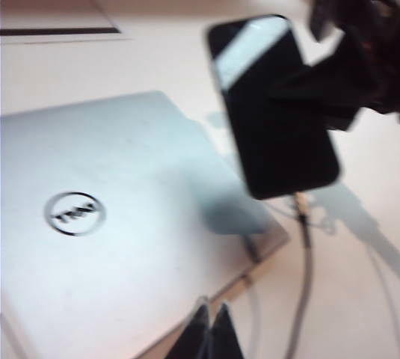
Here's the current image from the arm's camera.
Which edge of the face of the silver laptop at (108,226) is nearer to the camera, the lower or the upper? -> lower
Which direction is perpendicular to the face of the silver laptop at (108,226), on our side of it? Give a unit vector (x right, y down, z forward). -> x=0.31, y=-0.62, z=-0.72
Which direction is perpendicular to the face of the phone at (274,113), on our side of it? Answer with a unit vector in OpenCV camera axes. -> x=-0.10, y=-0.21, z=-0.97
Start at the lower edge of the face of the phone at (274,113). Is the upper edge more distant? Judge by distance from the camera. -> yes
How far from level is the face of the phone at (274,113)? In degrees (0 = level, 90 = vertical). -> 38°
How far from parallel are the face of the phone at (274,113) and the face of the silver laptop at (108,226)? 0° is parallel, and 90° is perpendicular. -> 37°
